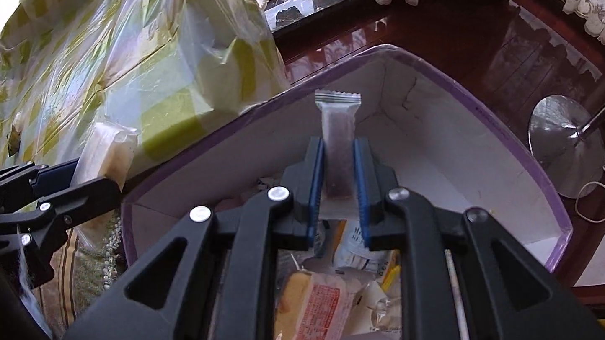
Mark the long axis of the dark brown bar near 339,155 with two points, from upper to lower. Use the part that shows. 338,89 and 340,220
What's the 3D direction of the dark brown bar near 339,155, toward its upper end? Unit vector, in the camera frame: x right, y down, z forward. x=0.01, y=-1.00, z=-0.05
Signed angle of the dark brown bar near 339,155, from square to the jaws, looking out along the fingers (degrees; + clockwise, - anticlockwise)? -1
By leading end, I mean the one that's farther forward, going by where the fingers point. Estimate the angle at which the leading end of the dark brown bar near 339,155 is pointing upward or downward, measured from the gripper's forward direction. 58 deg upward
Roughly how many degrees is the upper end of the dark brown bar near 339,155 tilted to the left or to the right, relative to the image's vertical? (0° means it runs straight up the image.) 1 deg to the left
